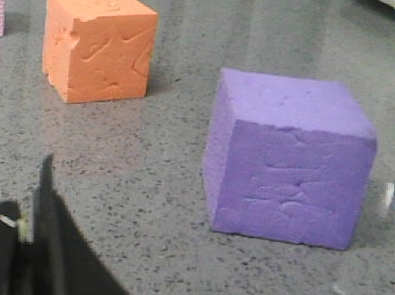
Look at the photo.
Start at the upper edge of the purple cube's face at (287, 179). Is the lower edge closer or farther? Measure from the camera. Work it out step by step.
Normal (right, down, forward): [0.05, 0.47, -0.88]
Result: Farther.
